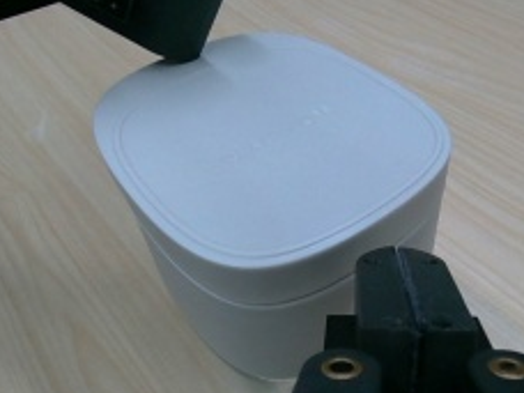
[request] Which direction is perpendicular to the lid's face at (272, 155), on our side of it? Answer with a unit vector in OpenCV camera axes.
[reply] [-0.14, -0.70, -0.70]
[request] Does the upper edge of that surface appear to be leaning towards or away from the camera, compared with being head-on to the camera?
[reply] away from the camera
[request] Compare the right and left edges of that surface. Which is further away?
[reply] the left edge
